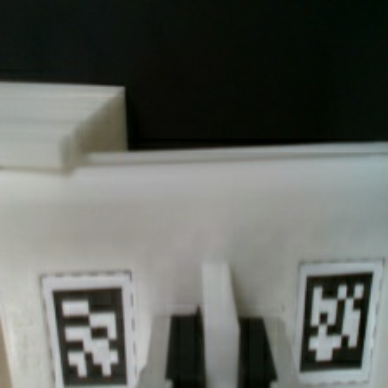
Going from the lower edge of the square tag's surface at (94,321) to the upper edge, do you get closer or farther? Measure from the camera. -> closer
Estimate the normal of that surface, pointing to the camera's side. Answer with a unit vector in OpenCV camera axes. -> (0.03, 0.35, -0.94)
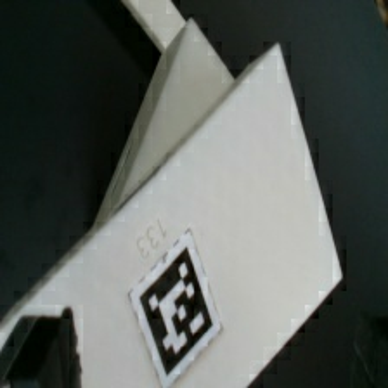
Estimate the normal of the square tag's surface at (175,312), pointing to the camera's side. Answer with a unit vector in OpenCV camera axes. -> (0.17, 0.13, -0.98)
